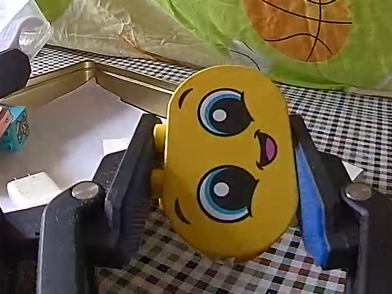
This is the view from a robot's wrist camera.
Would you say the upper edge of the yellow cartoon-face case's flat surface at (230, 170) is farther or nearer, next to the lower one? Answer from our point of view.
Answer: Farther.
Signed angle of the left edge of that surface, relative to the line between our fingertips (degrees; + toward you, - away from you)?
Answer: -2
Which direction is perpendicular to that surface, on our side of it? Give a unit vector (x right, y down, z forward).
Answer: [-0.08, -0.38, -0.92]
